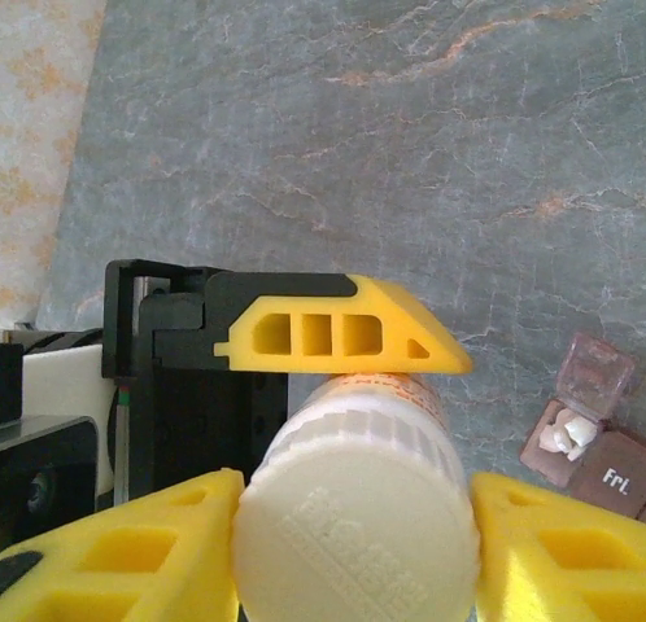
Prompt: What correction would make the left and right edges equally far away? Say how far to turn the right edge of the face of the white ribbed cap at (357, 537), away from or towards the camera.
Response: Turn it 4° away from the camera.

